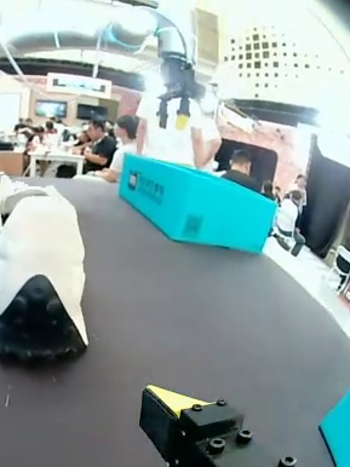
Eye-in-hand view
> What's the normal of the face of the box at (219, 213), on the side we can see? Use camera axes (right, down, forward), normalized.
[0.48, 0.38, -0.79]
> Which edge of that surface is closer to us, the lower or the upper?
Upper.
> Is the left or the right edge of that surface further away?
Right.
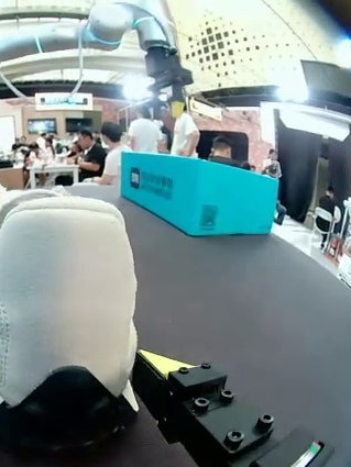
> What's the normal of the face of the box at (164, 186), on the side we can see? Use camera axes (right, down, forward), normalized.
[-0.81, 0.04, -0.59]
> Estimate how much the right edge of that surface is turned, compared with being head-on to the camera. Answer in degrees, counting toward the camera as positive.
57
